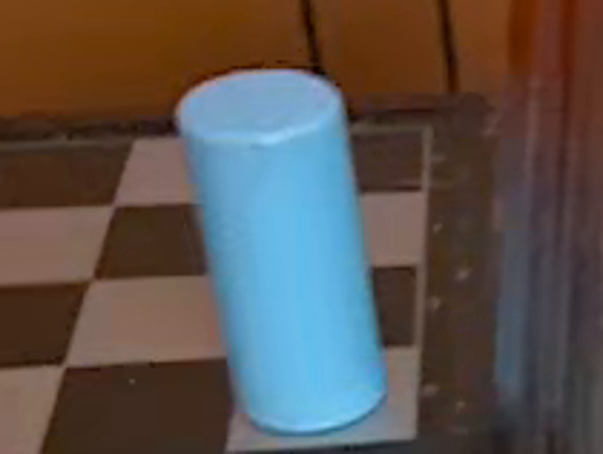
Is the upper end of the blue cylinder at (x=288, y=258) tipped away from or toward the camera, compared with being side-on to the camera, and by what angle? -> Toward by 25°.
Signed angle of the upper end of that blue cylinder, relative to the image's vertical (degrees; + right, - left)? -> -9
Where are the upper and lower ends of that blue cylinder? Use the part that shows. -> (x=257, y=69) and (x=317, y=438)
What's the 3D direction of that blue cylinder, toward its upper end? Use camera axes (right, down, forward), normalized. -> (-0.11, -0.90, -0.41)
